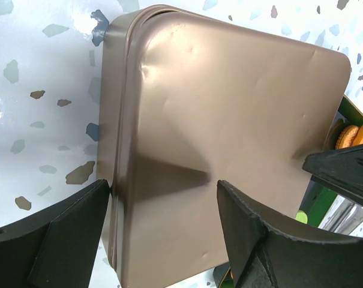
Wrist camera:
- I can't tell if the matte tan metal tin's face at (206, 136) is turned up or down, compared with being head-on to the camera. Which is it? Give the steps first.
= Normal (right, down, forward): [0.50, 0.34, -0.80]
Result: down
